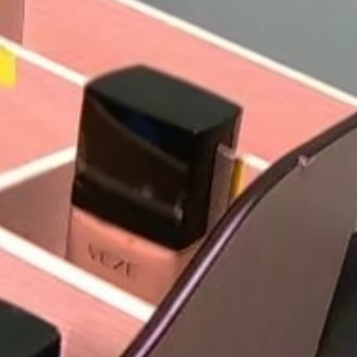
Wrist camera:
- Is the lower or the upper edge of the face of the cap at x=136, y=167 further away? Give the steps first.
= Normal (right, down, forward): x=-0.52, y=0.36, z=-0.78
Result: The lower edge.
